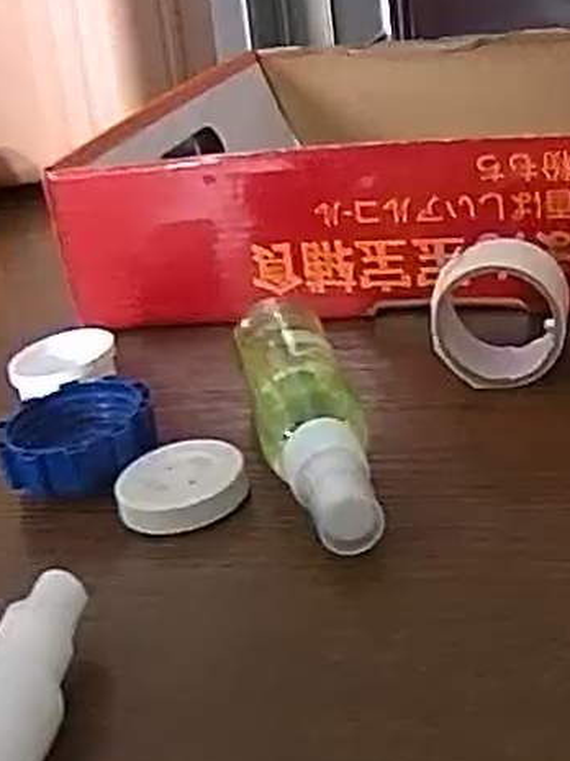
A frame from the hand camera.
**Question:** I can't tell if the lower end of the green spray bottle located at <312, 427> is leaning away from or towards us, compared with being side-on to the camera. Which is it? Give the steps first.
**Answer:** Ends: lower <358, 556>; upper <267, 297>
Axis, upper to lower (right, down, forward): x=0.18, y=0.53, z=-0.83
Result: Towards

